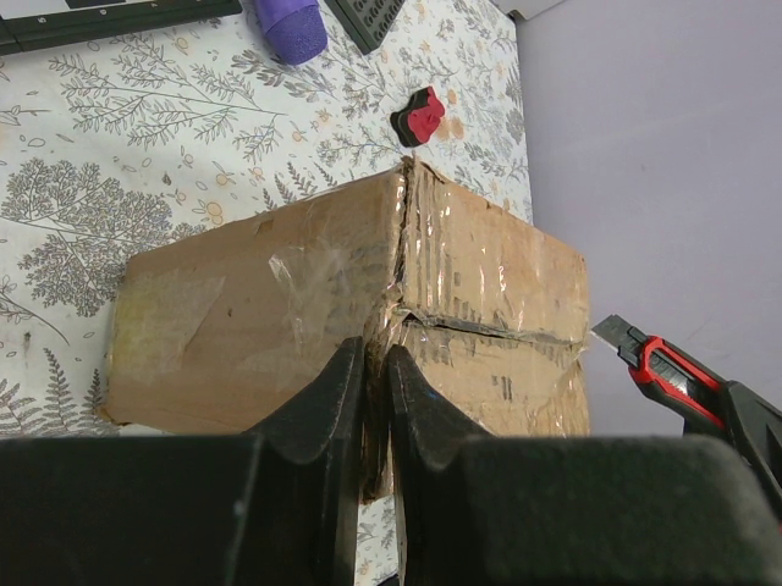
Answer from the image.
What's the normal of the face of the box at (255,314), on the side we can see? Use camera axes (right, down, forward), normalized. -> (-0.64, -0.19, -0.74)
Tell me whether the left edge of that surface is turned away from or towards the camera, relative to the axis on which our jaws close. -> Away.
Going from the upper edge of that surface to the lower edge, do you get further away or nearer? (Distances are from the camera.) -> Nearer.
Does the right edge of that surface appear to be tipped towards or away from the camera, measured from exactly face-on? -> Towards.
